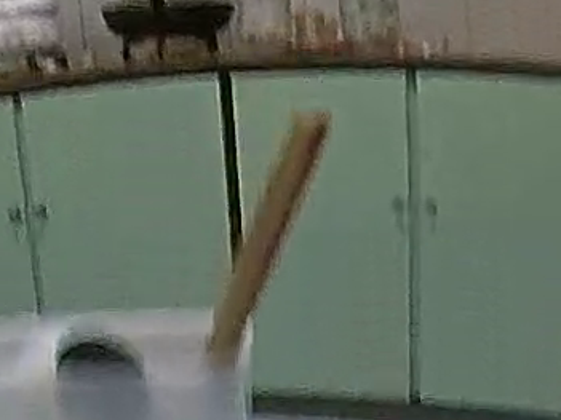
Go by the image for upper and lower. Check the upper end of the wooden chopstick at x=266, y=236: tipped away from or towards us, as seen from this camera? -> towards
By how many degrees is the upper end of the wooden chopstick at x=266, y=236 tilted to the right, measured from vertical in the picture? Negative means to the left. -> 23
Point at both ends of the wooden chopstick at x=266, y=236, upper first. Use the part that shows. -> x=319, y=110 and x=213, y=364
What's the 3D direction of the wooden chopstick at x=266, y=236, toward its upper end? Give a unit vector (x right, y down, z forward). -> (0.35, -0.84, -0.42)
